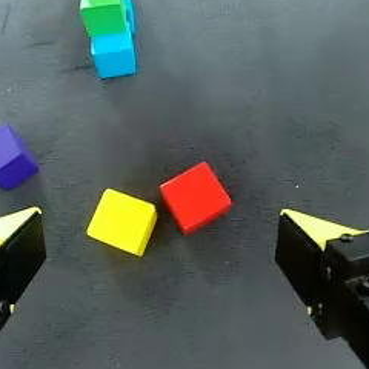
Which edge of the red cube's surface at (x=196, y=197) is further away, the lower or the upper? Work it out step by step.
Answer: Normal (right, down, forward): (-0.01, -0.26, -0.97)
Result: upper
